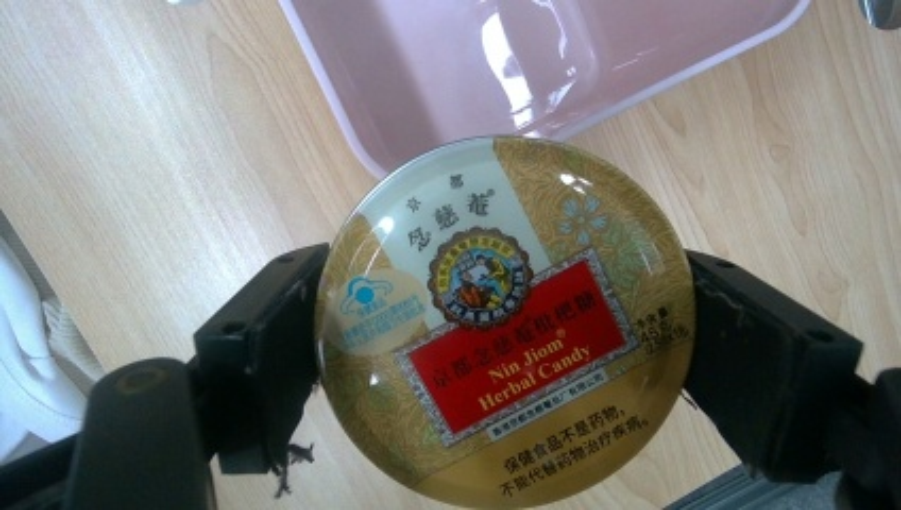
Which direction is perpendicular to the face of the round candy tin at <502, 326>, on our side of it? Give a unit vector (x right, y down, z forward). x=0.05, y=0.13, z=-0.99
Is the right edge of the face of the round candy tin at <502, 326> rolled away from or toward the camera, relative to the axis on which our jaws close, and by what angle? 3° away
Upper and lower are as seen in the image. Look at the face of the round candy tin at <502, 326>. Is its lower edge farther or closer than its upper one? farther
